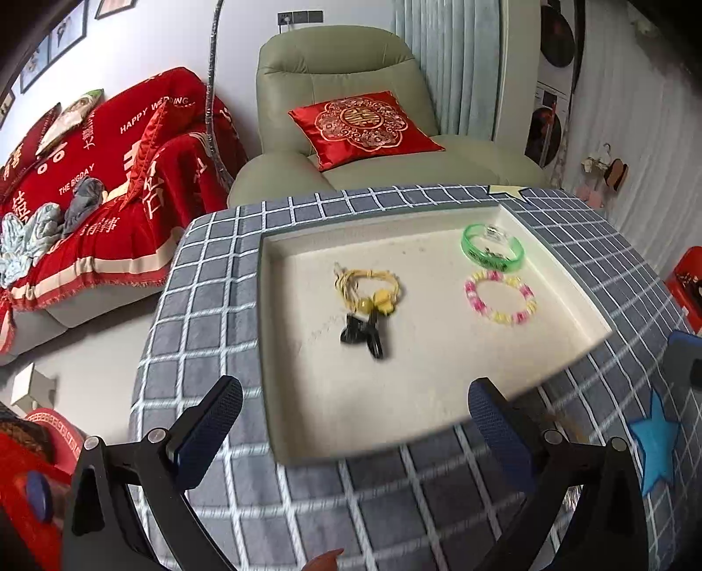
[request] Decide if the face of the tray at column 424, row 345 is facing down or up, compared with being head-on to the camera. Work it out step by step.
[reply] Normal (right, down, forward): [-0.03, -0.70, -0.71]
Result: up
